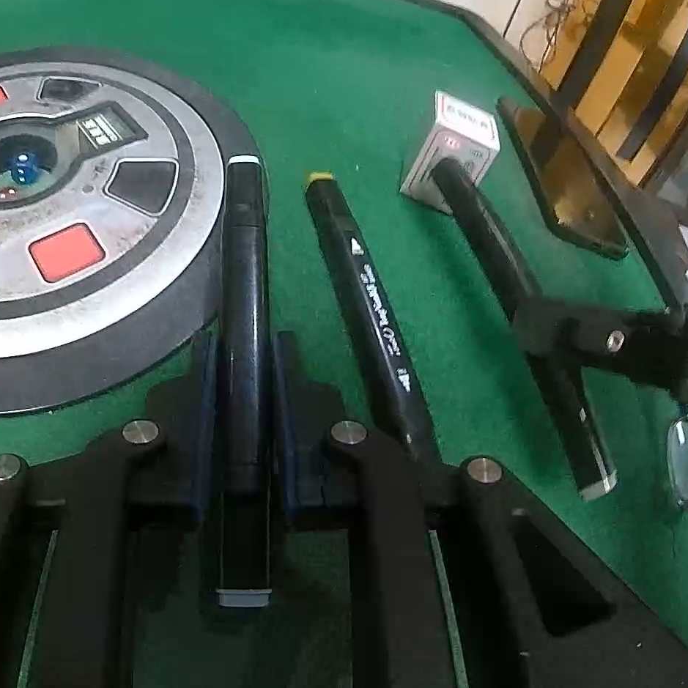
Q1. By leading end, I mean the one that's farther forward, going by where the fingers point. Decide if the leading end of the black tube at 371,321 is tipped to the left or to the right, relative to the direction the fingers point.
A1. left

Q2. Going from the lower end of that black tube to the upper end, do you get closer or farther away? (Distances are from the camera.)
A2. farther away

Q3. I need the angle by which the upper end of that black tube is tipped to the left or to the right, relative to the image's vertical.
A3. 20° left

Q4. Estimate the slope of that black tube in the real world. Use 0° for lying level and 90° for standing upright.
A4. 4°

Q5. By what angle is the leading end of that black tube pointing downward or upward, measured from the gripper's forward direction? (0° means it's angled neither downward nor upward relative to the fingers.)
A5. 30° up

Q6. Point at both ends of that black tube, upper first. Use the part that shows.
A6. 313,176 and 421,468

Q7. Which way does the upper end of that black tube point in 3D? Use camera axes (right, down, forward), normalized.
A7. [-0.27, -0.85, 0.45]

